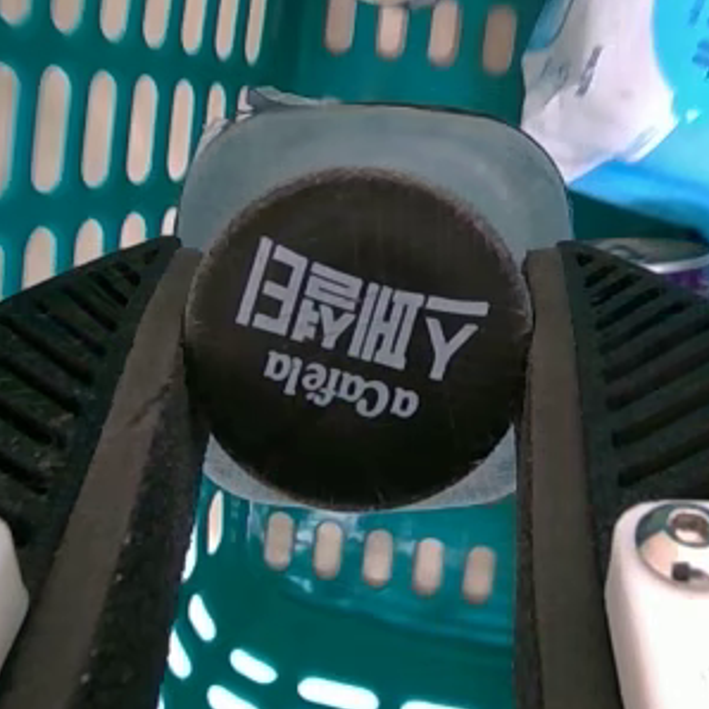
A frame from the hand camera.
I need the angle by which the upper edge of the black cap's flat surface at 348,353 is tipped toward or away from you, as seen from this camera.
8 degrees toward
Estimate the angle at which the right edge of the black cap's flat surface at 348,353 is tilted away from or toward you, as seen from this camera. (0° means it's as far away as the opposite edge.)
4 degrees toward
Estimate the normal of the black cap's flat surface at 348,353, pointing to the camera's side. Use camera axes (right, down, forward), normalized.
[-0.07, 0.15, -0.99]
